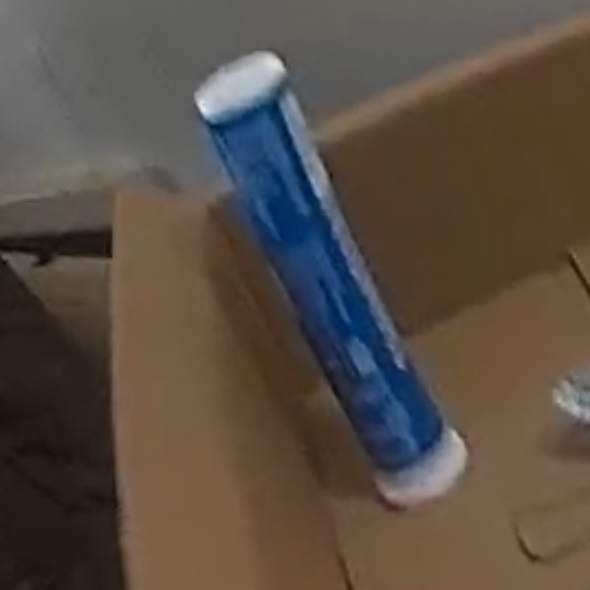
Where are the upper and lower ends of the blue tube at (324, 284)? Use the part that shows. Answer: (229, 64) and (435, 496)
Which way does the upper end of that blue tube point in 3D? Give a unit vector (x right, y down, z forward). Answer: (-0.44, -0.80, -0.42)
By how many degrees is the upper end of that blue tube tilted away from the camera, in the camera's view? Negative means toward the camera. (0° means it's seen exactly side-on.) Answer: -26
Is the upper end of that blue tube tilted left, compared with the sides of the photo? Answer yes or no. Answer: yes
